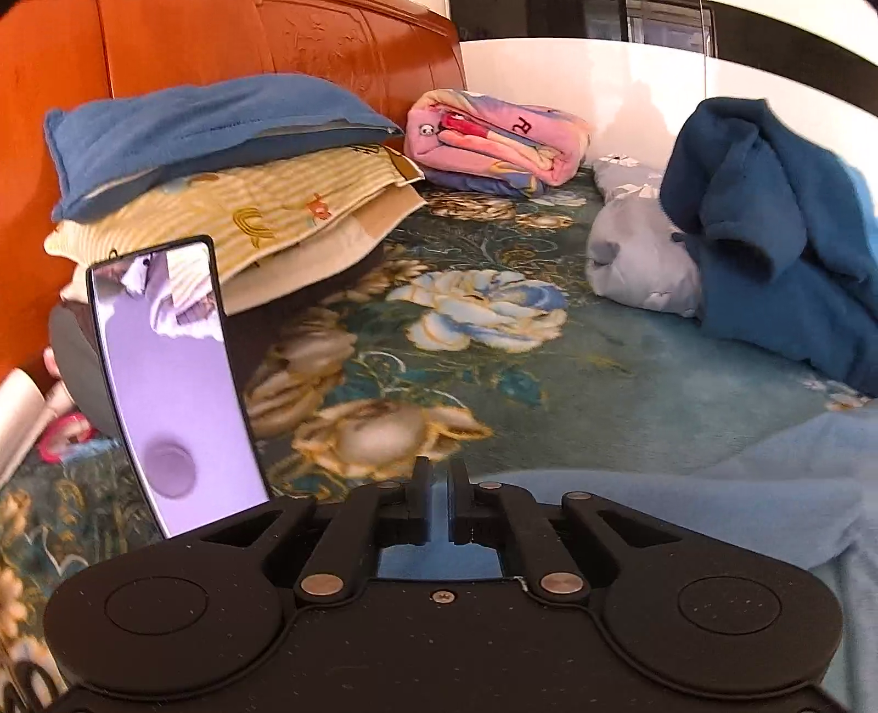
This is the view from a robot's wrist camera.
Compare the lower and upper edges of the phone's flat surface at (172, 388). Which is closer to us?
upper
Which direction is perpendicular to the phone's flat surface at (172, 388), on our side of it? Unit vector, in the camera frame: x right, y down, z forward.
x=0.48, y=0.11, z=-0.87
